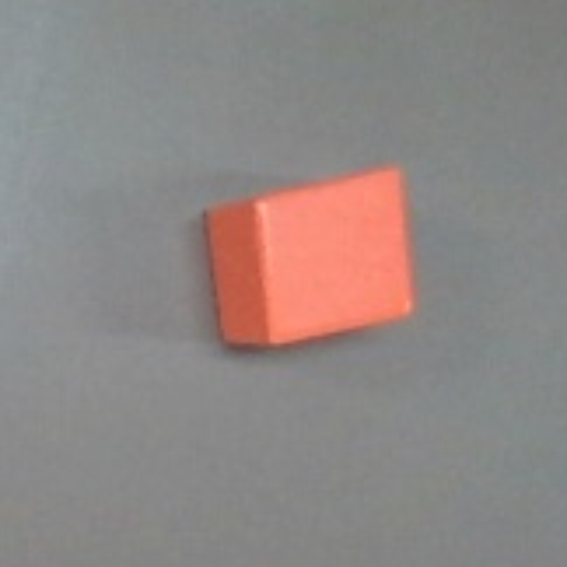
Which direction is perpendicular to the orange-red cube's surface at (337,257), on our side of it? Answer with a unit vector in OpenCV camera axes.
(0.37, -0.01, -0.93)
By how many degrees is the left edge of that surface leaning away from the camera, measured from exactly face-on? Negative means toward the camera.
-23
